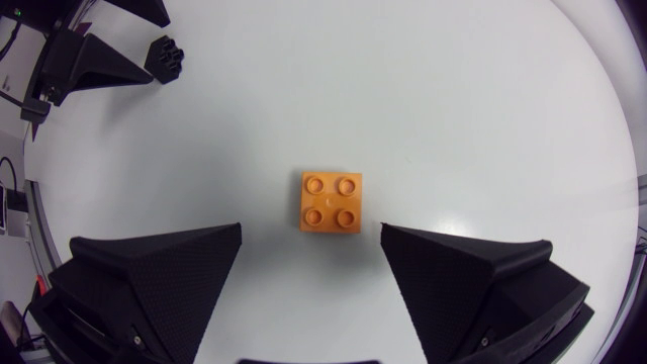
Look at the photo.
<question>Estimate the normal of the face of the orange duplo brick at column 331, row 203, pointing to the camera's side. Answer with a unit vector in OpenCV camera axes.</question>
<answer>(-0.06, -0.14, -0.99)</answer>
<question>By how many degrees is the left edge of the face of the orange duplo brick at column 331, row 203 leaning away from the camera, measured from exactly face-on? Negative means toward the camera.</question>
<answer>1</answer>
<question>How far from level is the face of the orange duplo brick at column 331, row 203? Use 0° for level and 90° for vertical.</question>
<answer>0 degrees</answer>
